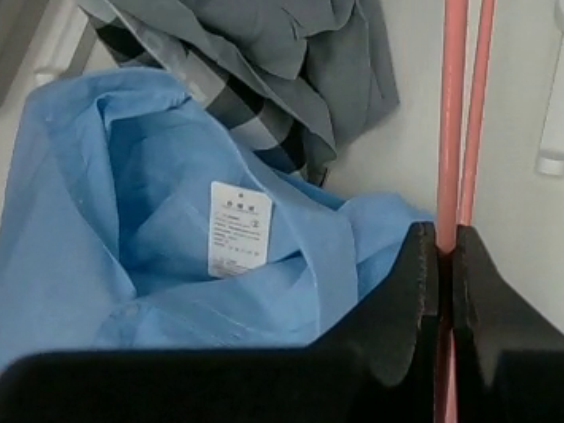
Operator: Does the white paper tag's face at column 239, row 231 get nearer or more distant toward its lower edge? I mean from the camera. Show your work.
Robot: Normal (right, down, forward): [-0.35, 0.49, -0.80]
Result: more distant
